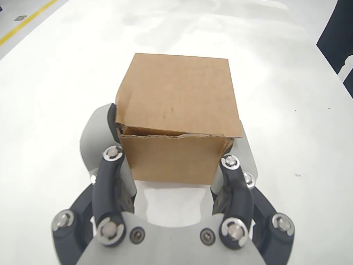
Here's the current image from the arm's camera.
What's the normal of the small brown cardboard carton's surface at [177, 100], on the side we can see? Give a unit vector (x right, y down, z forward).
(0.04, -0.54, -0.84)
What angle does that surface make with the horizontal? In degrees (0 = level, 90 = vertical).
2°
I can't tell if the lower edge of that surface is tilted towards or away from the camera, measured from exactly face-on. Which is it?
towards the camera
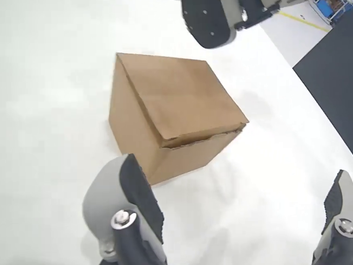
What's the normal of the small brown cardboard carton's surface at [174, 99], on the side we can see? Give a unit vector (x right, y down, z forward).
(0.27, -0.58, -0.77)
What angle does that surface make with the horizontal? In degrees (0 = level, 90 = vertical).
4°
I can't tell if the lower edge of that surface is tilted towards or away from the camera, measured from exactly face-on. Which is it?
towards the camera
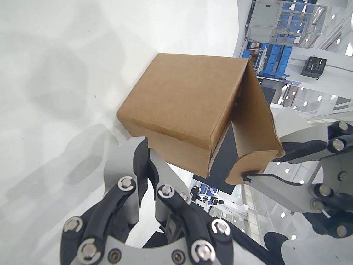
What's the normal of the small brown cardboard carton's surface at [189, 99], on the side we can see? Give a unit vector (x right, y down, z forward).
(-0.09, -0.52, -0.85)
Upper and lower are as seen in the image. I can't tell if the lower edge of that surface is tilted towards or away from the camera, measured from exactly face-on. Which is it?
towards the camera
